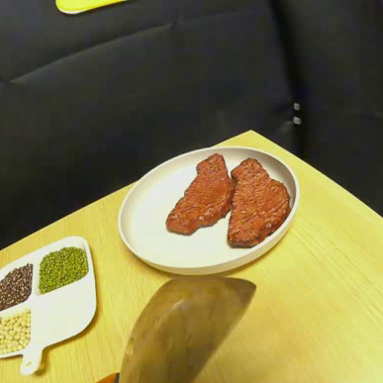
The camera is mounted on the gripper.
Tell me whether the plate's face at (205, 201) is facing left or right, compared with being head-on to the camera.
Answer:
Left
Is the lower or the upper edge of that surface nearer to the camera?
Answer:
Lower
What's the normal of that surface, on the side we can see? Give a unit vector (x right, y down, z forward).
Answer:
x=-0.43, y=-0.68, z=-0.59
